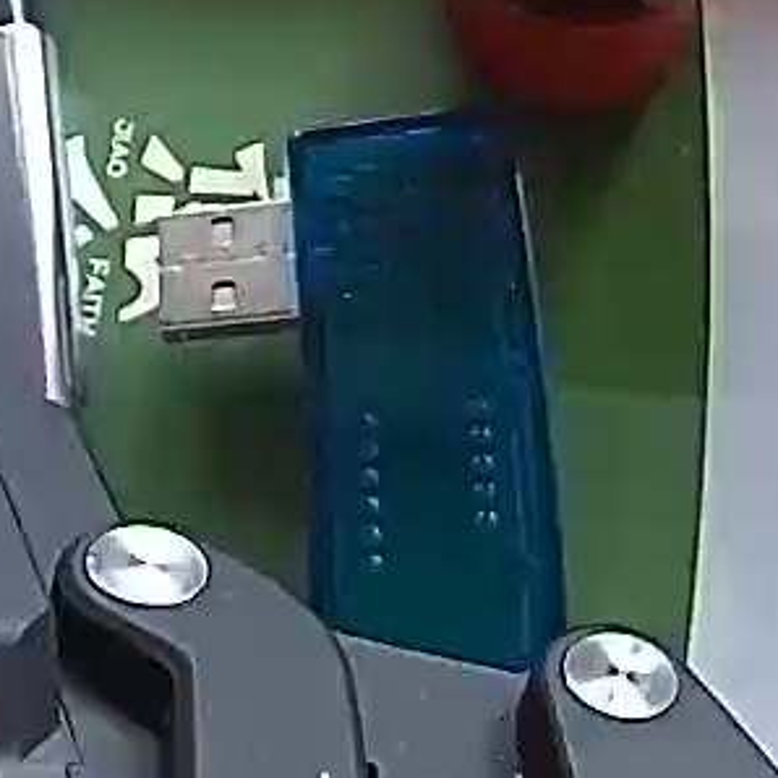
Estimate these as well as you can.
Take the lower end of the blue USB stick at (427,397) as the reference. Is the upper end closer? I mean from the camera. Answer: no
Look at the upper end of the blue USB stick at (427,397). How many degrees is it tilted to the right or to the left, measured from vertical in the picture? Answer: left by 2 degrees
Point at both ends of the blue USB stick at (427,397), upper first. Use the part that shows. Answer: (405,109) and (430,685)
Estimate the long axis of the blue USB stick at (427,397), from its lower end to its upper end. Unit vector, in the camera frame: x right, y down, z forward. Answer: [-0.07, -0.94, 0.32]
